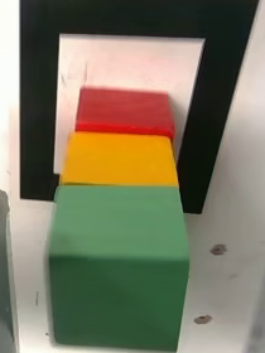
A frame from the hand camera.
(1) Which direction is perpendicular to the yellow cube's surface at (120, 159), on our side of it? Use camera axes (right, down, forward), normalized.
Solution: [0.08, -0.90, -0.43]
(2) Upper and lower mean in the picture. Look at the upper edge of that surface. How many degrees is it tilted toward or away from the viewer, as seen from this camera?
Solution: 66 deg away
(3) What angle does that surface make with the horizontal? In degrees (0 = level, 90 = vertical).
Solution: 86 deg
